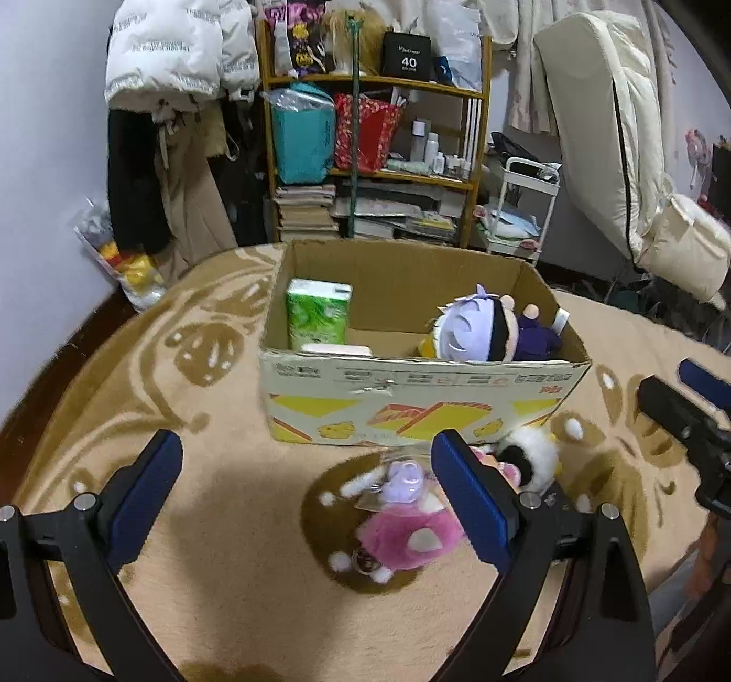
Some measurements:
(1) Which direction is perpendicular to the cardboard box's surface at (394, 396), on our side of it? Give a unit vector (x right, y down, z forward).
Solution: (0.06, 0.72, -0.70)
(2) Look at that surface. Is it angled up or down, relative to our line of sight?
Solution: Down
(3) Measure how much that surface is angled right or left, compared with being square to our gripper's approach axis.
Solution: 5 degrees left
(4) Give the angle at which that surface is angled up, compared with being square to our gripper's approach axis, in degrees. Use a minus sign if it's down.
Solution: -31
